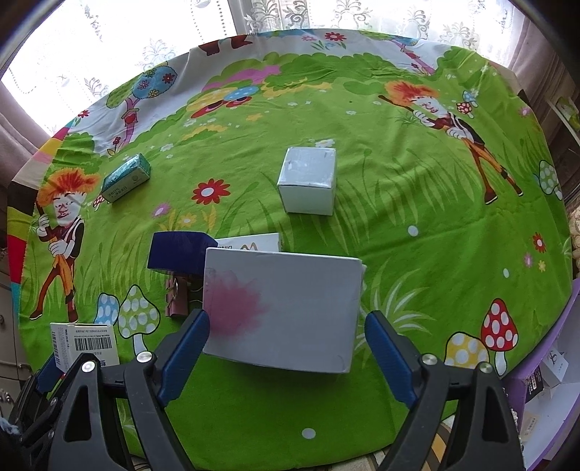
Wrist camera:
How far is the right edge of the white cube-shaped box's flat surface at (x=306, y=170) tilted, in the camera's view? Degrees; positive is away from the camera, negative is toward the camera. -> -7
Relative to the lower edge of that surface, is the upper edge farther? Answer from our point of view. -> Yep.
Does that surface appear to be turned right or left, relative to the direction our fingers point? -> Left.
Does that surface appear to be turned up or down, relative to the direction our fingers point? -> Up.
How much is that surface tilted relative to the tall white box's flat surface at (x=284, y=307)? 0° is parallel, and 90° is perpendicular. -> 17 degrees.
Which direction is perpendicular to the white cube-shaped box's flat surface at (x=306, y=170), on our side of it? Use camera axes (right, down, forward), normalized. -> (-0.15, -0.47, -0.87)
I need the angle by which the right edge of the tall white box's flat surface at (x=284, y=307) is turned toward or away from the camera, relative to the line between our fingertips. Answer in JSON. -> {"direction": "toward", "degrees": 8}
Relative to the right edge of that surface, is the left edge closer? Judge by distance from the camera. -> Nope.
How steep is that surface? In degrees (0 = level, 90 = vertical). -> 15 degrees.
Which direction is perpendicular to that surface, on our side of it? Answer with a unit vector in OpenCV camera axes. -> (-0.12, -0.19, -0.97)
